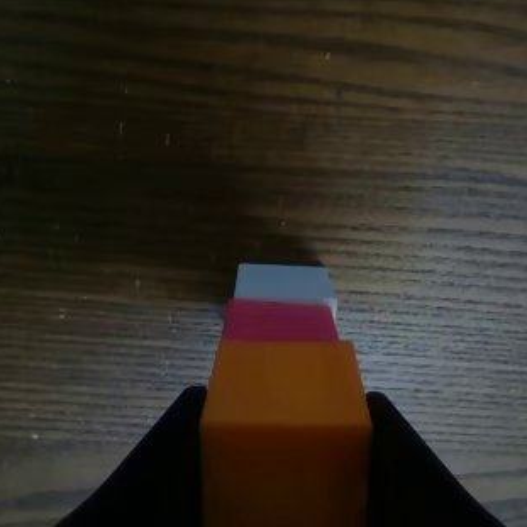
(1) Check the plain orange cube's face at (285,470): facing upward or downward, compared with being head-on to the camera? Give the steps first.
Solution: Normal (right, down, forward): [-0.03, 0.25, -0.97]
Result: down
